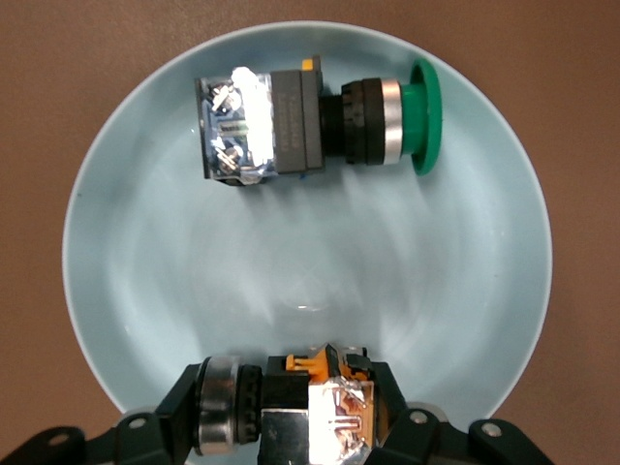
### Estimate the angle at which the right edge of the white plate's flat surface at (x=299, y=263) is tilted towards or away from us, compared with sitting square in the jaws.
Towards by 1 degree.

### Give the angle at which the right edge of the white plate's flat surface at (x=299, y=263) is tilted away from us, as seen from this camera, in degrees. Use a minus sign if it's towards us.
-3

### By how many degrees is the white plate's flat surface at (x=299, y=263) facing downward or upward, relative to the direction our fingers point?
Down by 5 degrees.

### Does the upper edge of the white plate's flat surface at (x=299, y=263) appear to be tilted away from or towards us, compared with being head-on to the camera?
Towards.

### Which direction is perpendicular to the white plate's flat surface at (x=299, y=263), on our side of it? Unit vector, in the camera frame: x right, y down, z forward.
[-0.02, 0.16, -0.99]

